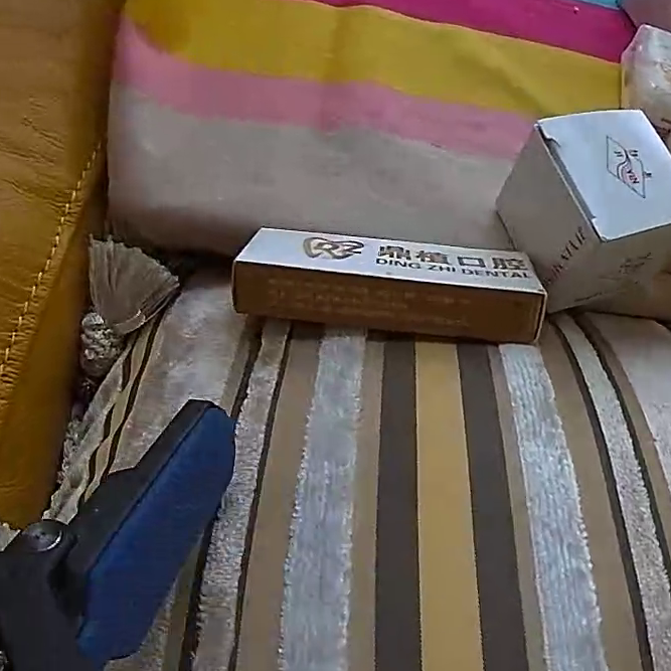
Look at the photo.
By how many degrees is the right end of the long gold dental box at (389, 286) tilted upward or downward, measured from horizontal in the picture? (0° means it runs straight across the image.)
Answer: 8 degrees down.
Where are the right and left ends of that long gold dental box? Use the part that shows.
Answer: (547, 308) and (232, 261)
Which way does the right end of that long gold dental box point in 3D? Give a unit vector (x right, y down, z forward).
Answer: (0.98, 0.15, -0.10)
